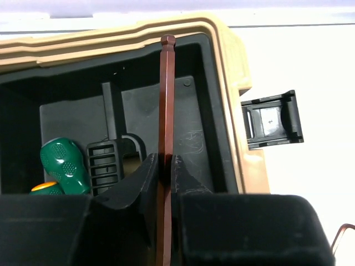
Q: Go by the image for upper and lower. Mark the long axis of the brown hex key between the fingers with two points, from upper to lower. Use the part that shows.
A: 169,34 and 162,265
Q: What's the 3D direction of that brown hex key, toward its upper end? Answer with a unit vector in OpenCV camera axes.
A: [0.03, -1.00, 0.07]
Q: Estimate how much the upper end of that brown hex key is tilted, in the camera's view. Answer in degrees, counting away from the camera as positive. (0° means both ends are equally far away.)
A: 0
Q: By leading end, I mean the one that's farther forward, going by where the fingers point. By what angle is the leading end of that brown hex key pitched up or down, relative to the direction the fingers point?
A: 36 deg up
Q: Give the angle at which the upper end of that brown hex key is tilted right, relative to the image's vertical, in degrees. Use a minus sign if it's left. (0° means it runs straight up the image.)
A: 2
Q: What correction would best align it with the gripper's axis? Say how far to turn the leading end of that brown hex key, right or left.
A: Turn it 2 deg left
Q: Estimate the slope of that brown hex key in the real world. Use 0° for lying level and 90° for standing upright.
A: 2 deg
